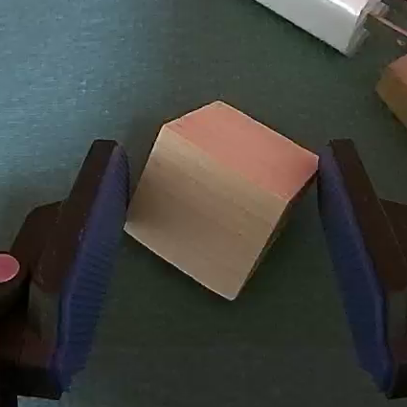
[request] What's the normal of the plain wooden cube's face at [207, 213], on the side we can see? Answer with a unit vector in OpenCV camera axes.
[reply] x=-0.41, y=0.42, z=-0.81
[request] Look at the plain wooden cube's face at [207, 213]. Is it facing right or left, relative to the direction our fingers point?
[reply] left
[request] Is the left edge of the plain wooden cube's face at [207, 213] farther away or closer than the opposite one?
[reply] farther away
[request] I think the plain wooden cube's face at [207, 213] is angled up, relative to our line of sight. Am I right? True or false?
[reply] false
